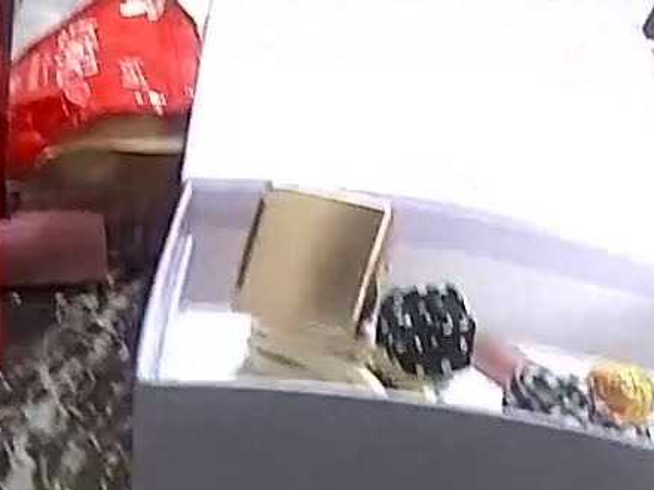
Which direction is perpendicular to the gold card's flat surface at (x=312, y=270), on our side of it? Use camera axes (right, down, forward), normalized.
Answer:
(-0.04, -0.09, -1.00)
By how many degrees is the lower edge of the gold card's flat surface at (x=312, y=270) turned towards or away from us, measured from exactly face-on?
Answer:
towards us by 3 degrees
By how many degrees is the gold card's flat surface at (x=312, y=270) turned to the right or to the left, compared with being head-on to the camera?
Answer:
to the left by 3 degrees
